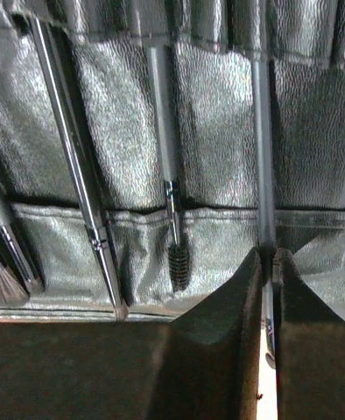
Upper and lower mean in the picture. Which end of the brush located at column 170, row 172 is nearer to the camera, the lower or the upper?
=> the upper end
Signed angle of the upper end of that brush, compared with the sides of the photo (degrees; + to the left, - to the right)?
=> 5
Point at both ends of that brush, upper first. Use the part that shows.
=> column 158, row 45 and column 182, row 289
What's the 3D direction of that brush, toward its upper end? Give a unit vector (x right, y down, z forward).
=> [-0.07, -0.75, -0.66]
